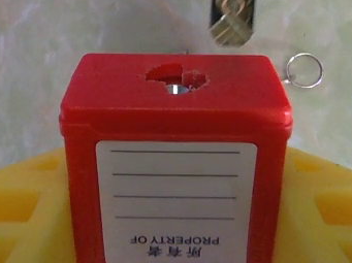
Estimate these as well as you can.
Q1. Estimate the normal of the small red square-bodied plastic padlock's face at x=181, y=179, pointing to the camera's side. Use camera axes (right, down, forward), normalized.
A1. x=-0.01, y=0.56, z=-0.83

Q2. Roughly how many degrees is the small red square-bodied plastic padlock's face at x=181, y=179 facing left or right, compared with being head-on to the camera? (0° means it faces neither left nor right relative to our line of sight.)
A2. 0°

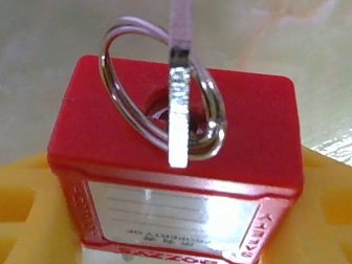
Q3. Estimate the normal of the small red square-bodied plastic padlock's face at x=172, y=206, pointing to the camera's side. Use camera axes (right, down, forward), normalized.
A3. x=-0.12, y=0.84, z=-0.53

